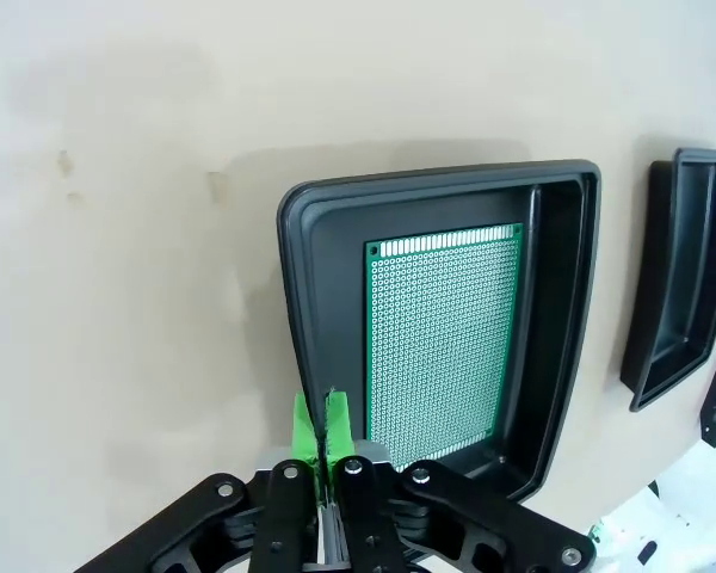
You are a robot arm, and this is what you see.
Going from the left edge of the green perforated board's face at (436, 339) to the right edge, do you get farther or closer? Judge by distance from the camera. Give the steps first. Normal (right, down, forward): x=0.39, y=0.32, z=-0.86
Result: Farther.
